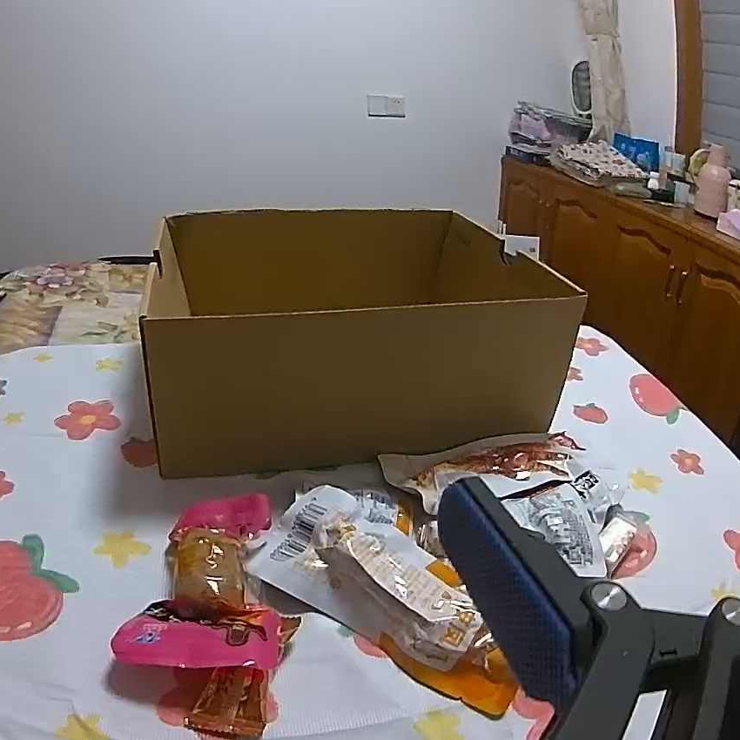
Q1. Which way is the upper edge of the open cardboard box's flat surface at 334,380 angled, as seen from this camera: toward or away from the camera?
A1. toward

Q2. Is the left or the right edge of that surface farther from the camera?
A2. right

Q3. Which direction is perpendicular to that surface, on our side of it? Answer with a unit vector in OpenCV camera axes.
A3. (0.29, 0.55, -0.79)

